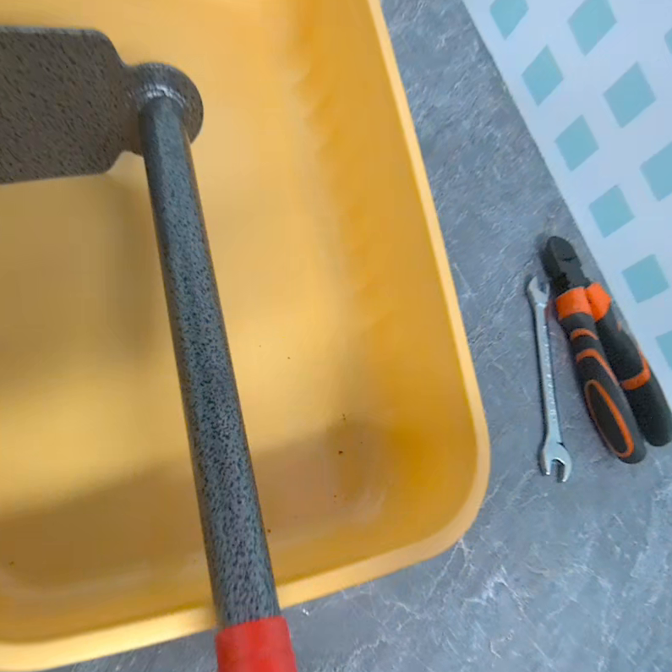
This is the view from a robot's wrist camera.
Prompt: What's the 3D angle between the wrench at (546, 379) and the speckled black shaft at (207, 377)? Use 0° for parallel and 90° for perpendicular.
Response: 13°

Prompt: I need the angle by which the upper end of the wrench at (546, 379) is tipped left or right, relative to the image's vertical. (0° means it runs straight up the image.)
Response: 6° left

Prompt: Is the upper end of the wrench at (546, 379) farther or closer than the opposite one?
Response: farther

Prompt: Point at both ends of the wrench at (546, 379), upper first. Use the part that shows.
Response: (536, 273) and (557, 481)

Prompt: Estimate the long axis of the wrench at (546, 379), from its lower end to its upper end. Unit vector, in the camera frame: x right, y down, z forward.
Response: x=-0.03, y=-0.91, z=0.42

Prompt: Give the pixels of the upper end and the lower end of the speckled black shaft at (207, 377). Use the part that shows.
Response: (156, 94) and (252, 620)

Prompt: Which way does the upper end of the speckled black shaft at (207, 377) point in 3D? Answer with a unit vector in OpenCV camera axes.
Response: x=-0.25, y=-0.85, z=0.47

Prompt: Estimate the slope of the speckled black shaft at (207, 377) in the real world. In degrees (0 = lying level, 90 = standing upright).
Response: 10°

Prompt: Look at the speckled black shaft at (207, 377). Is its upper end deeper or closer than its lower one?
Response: deeper

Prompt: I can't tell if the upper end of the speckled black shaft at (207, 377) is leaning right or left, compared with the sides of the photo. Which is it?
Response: left

